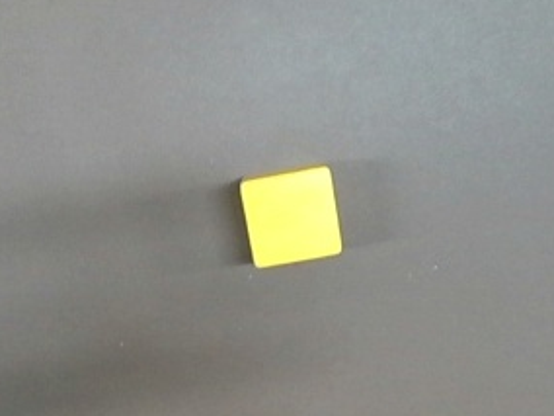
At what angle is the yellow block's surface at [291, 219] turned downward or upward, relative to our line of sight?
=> down by 8°
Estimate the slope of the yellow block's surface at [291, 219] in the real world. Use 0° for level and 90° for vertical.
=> 1°
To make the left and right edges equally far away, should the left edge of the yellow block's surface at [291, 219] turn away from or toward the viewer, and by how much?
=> turn it away from the viewer by 4°
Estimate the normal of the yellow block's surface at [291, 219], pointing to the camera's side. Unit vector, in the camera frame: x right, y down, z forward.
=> [0.04, 0.12, -0.99]
